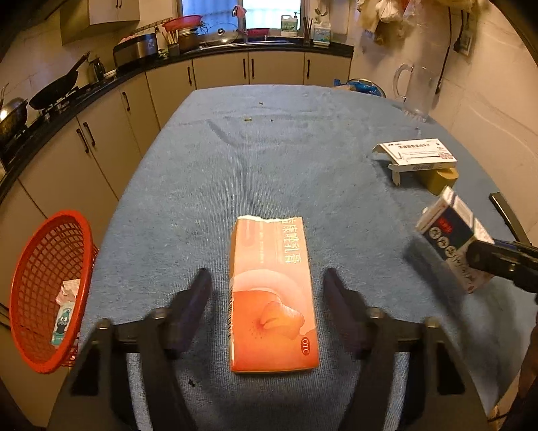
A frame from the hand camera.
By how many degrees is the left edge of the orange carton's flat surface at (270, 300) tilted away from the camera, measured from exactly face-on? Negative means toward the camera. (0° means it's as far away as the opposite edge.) -1
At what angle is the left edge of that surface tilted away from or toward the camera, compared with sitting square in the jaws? 0 deg
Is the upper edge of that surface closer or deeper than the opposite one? deeper
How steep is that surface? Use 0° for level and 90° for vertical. 2 deg
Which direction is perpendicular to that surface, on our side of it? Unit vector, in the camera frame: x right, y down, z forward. [0.01, -0.62, -0.79]
